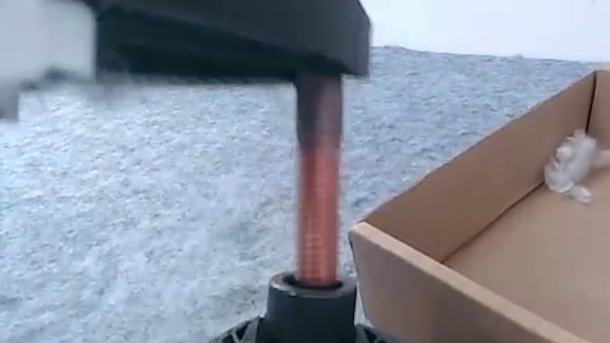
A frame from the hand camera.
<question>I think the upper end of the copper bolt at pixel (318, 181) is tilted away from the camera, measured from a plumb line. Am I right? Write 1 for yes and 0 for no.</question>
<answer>1</answer>
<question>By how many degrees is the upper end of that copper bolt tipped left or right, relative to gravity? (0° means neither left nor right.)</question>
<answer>11 degrees right.</answer>
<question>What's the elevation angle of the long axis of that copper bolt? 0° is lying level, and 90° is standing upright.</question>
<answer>72 degrees.</answer>
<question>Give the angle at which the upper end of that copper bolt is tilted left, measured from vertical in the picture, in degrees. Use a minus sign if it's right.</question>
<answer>-1</answer>
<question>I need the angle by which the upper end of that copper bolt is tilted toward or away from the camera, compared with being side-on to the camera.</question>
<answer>12 degrees toward the camera.</answer>
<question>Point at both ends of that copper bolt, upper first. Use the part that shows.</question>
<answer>(320, 75) and (315, 285)</answer>
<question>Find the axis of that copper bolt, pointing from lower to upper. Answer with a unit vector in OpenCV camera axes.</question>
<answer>x=0.02, y=-0.98, z=-0.18</answer>
